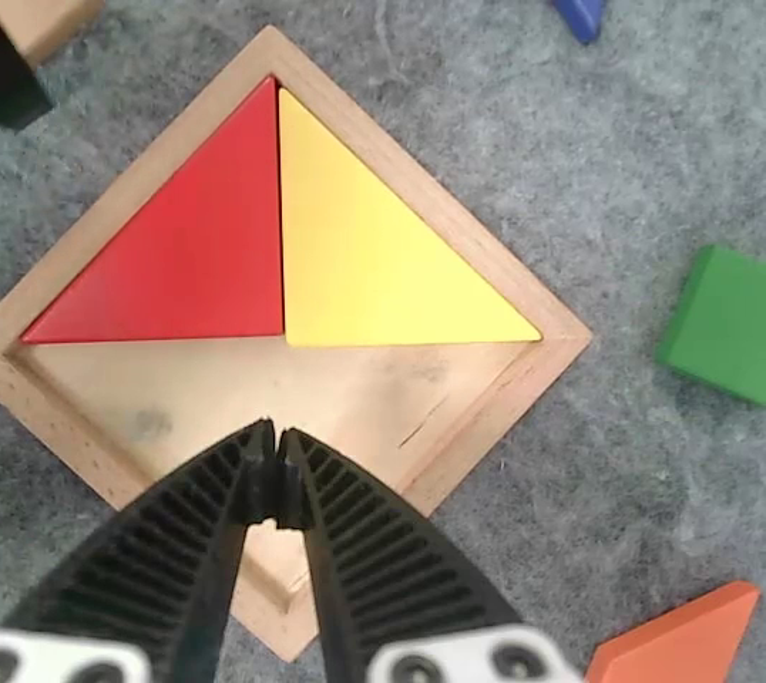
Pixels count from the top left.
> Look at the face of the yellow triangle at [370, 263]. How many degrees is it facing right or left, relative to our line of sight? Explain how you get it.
Normal (right, down, forward): [0.13, 0.02, -0.99]
Result: Right by 7 degrees.
